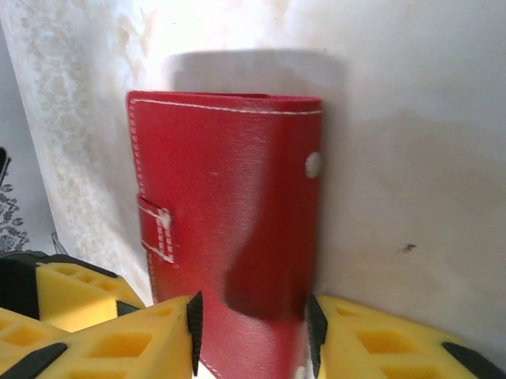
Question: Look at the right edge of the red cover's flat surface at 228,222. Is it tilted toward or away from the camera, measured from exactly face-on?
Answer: toward

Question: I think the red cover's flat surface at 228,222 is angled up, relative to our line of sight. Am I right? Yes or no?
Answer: no

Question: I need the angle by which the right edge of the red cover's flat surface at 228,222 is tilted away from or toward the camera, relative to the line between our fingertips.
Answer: toward by 41 degrees

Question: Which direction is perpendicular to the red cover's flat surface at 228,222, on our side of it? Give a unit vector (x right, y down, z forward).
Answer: x=-0.65, y=0.26, z=-0.71

